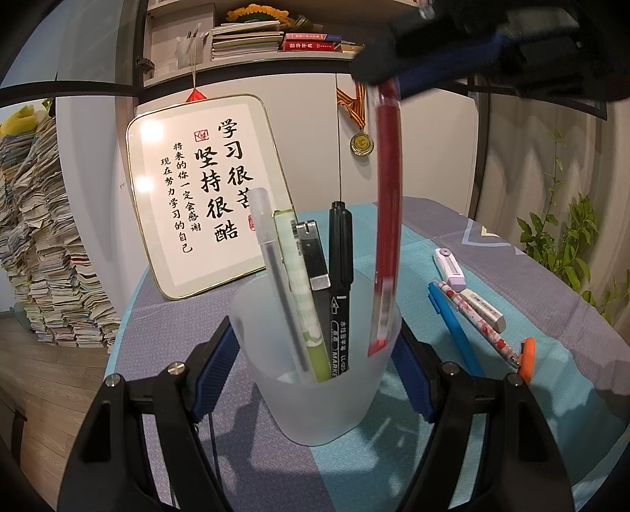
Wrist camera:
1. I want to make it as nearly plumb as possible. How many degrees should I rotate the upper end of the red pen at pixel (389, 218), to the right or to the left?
Turn it 4 degrees to the right
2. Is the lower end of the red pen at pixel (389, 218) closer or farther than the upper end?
Farther
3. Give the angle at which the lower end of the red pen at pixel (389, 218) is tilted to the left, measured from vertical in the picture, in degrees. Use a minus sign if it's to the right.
2
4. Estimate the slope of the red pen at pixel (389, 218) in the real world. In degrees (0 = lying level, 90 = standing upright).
74 degrees
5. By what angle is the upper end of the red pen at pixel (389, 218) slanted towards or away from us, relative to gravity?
16 degrees away from us
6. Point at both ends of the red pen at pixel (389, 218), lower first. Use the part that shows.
(377, 358) and (385, 80)
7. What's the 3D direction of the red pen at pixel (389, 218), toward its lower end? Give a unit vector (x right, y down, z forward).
[0.02, 0.96, 0.27]
